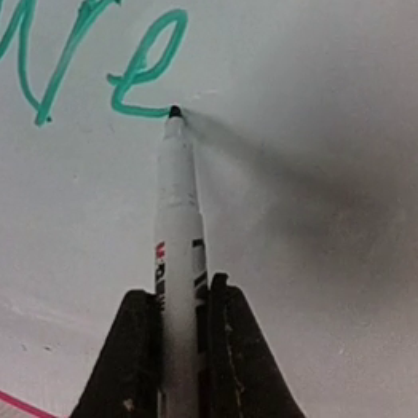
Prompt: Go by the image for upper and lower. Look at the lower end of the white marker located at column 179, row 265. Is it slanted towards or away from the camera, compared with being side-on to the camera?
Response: Towards

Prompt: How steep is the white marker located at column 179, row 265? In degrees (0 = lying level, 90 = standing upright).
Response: 34 degrees

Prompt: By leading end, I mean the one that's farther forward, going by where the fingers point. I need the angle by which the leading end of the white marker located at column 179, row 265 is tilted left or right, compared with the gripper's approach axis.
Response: 1 degree left

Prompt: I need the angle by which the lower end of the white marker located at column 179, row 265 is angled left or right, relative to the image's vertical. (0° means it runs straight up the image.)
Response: 1 degree right

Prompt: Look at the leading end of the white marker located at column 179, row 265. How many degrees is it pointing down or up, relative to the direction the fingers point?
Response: 6 degrees down

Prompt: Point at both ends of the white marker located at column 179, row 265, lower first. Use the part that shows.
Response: column 183, row 417 and column 175, row 114

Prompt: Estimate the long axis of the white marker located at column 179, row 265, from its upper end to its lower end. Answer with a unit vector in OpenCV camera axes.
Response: x=0.06, y=0.61, z=-0.79

